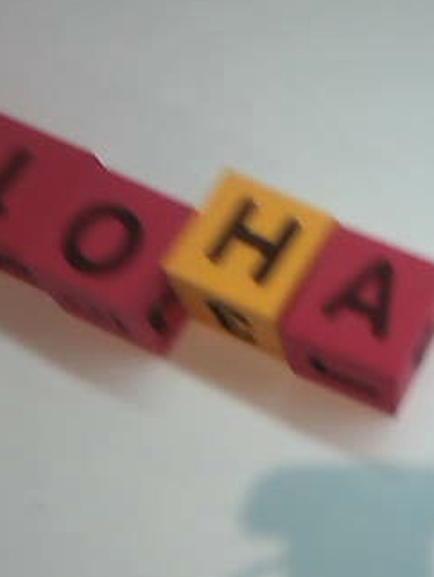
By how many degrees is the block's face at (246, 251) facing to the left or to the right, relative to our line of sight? To the left by 11 deg
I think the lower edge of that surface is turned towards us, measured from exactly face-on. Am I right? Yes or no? Yes
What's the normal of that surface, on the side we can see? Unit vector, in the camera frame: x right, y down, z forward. x=-0.20, y=-0.44, z=-0.88
